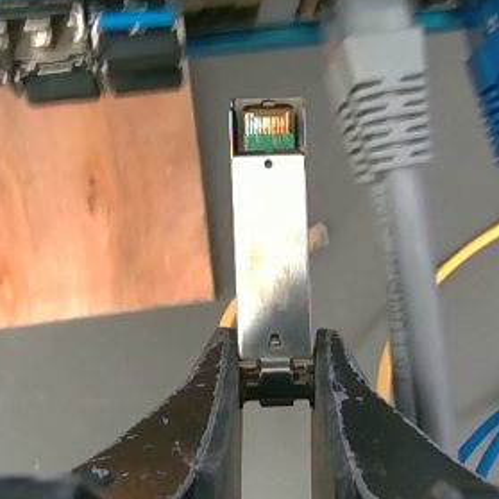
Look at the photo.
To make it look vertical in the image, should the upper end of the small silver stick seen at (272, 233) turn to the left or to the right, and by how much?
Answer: turn it 3° right
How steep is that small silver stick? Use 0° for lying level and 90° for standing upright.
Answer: 15°
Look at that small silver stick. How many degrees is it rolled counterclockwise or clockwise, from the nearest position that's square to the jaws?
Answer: 5° CCW
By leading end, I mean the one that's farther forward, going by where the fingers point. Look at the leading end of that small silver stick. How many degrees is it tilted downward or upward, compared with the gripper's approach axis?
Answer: 47° up
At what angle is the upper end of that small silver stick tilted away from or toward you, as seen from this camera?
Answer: 6° toward
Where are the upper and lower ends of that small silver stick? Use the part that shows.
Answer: (264, 98) and (280, 367)
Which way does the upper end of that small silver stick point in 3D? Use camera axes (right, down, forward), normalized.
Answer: (-0.06, -0.99, -0.12)
